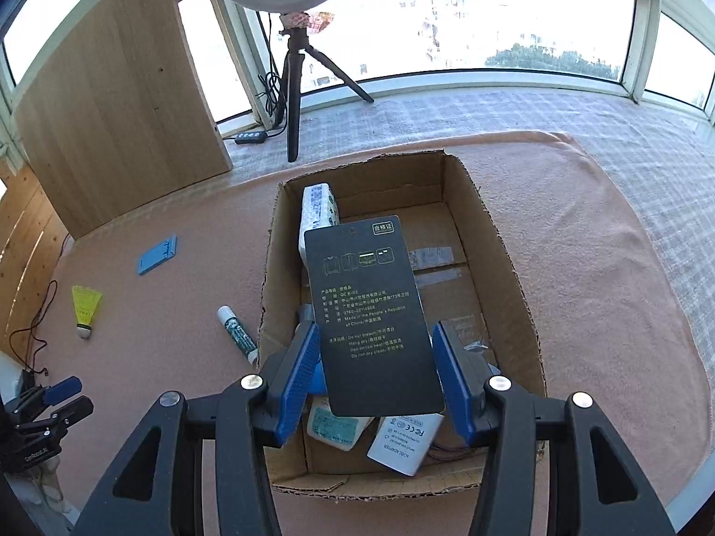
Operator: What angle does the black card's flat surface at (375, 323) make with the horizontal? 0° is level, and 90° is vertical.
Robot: 12 degrees
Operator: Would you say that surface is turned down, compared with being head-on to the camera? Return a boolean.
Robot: false
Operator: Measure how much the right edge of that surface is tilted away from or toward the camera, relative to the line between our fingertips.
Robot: toward the camera by 2 degrees
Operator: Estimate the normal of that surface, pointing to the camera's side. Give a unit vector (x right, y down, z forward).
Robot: x=-0.09, y=-0.37, z=-0.92
